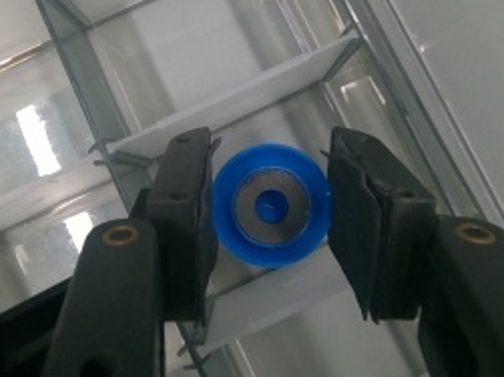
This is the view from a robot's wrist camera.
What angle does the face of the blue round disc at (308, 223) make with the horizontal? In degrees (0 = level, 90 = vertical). 8°.
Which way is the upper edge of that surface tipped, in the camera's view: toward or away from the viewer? Toward.
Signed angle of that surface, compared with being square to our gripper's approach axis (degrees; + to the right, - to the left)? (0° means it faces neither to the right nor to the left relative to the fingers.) -6
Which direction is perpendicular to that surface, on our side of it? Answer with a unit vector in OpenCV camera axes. (-0.04, 0.15, -0.99)
